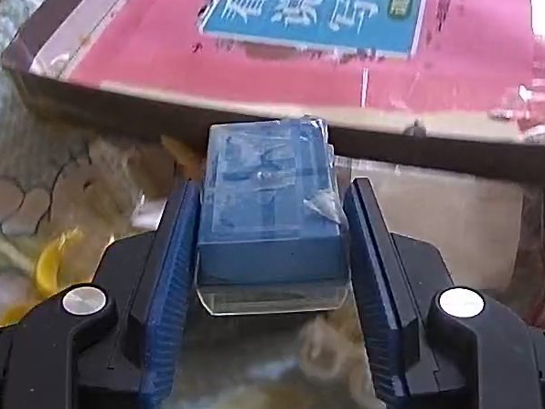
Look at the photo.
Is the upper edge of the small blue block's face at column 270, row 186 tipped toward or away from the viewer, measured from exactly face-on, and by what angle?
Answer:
away by 44 degrees
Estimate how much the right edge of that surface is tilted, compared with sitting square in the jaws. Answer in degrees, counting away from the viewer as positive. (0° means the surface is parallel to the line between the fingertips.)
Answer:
-6
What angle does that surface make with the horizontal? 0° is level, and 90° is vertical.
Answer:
12 degrees
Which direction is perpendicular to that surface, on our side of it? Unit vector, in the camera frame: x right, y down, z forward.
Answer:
x=-0.09, y=-0.66, z=-0.74
